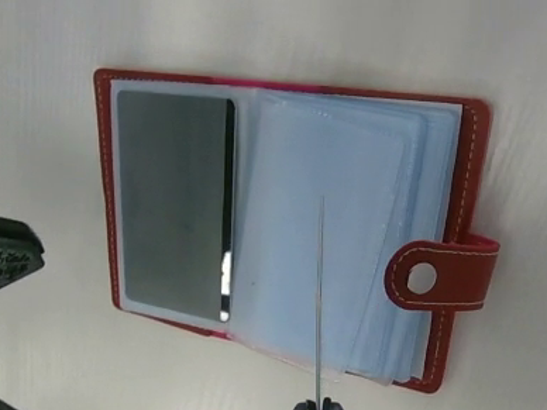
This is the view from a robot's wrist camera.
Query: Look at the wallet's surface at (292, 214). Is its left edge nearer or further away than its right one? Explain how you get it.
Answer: Normal (right, down, forward): (-0.47, 0.09, -0.88)
Result: Further away.
